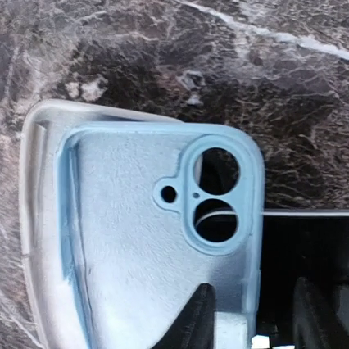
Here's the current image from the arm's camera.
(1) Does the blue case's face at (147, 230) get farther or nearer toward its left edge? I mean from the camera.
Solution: farther
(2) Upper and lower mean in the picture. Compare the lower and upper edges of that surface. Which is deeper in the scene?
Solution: lower
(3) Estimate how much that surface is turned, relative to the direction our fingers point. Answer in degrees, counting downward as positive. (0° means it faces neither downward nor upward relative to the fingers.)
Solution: -24
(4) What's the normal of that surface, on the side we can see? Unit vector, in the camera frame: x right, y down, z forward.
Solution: (-0.26, 0.10, -0.96)
